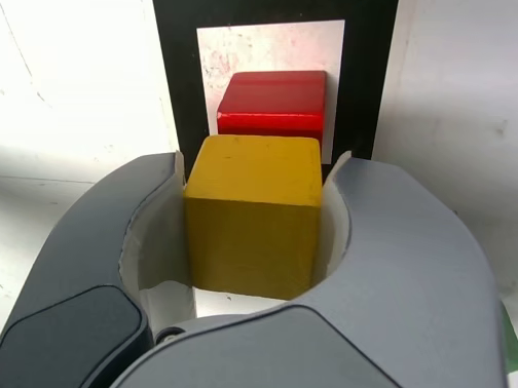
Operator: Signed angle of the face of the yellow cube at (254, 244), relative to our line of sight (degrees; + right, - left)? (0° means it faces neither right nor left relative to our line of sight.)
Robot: -9
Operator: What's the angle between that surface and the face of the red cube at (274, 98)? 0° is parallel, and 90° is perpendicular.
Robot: 80°
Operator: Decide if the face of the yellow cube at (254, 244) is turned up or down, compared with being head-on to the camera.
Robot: down
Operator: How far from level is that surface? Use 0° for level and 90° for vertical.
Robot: 11°
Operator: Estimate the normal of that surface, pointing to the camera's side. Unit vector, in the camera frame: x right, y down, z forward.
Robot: [-0.12, 0.48, -0.87]
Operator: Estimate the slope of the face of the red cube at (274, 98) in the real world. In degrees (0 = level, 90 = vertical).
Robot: 89°
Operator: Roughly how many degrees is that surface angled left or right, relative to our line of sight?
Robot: left by 4°
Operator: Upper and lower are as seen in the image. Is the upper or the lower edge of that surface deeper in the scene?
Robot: the upper edge
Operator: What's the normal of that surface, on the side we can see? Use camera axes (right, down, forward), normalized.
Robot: [-0.03, -0.78, -0.62]
